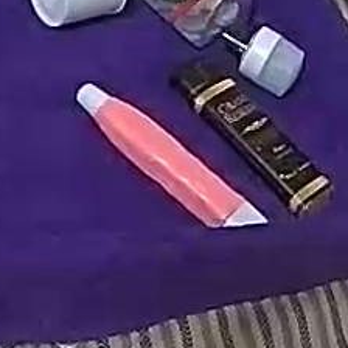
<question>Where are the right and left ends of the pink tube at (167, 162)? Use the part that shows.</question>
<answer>(253, 235) and (79, 91)</answer>
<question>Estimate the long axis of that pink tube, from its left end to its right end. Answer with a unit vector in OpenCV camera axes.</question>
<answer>x=0.76, y=0.62, z=-0.20</answer>
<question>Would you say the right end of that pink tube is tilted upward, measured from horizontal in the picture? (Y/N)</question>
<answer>N</answer>
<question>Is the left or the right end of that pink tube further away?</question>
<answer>left</answer>
